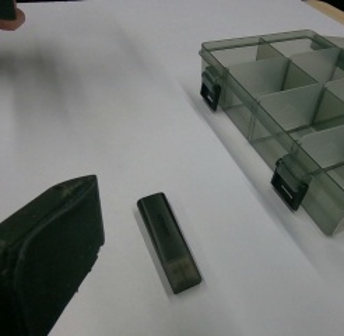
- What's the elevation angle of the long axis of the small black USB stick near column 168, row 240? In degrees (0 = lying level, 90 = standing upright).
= 2°
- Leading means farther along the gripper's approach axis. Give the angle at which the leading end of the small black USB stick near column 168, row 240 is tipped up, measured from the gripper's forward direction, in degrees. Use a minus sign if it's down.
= 32
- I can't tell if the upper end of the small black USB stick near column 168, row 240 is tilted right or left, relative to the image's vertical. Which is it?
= left
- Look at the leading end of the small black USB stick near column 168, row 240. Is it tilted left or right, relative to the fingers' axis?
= left
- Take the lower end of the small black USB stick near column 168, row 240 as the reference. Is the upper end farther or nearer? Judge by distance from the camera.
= farther
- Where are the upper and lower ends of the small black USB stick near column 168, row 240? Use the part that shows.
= column 149, row 195 and column 189, row 288
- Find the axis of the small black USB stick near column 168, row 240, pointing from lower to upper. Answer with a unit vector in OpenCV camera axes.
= x=-0.36, y=-0.69, z=0.63
